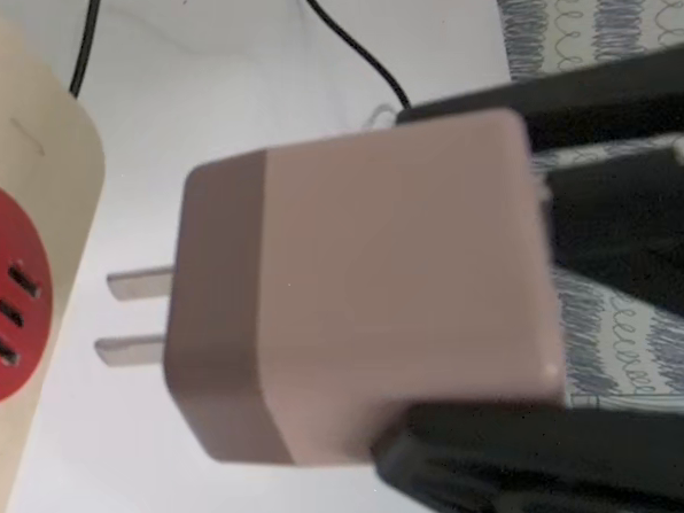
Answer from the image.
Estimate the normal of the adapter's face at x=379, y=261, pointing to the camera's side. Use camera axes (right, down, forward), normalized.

(0.01, -0.54, -0.84)

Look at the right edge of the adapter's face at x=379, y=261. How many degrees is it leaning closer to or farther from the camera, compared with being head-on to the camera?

3° farther

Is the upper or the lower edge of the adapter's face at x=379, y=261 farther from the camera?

upper

